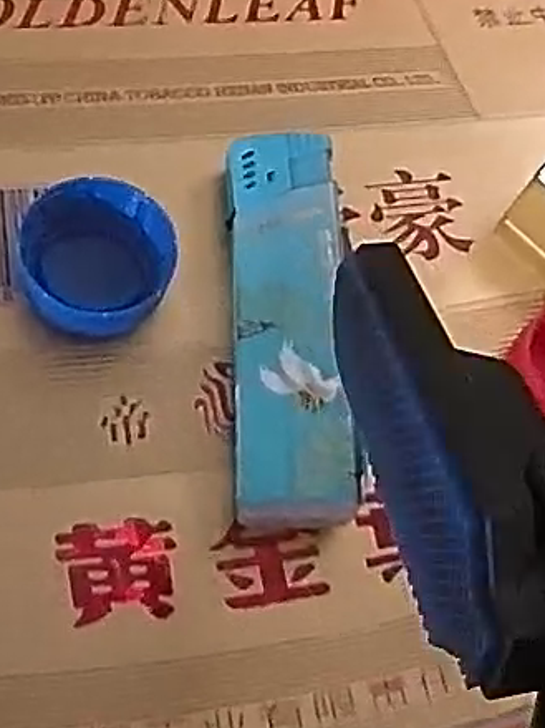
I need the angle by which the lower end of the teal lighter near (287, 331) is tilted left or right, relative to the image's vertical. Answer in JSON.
{"direction": "right", "degrees": 2}
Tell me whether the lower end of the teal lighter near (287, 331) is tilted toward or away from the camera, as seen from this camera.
Toward
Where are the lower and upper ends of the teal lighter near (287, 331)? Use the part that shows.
(290, 528) and (279, 133)
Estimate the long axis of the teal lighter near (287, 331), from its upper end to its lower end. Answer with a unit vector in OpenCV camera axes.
x=0.02, y=0.92, z=-0.40
